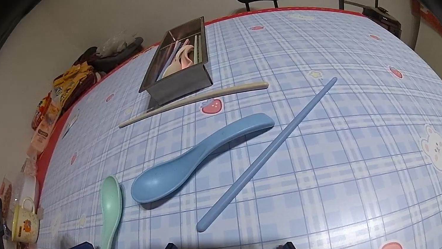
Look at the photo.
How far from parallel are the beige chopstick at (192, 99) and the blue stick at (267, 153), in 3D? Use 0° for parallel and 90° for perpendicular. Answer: 48 deg
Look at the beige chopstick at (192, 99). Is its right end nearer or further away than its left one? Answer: nearer
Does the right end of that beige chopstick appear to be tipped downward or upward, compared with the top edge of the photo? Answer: up
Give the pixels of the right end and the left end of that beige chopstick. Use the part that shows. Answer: (268, 84) and (118, 127)
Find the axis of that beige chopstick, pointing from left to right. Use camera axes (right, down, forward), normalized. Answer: x=0.94, y=-0.17, z=-0.28
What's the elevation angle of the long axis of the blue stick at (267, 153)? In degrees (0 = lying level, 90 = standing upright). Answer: 0 deg
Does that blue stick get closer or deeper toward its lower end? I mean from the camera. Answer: closer
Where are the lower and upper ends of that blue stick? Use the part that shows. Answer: (197, 231) and (336, 77)
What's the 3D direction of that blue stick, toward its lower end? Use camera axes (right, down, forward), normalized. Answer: x=-0.68, y=0.67, z=-0.30
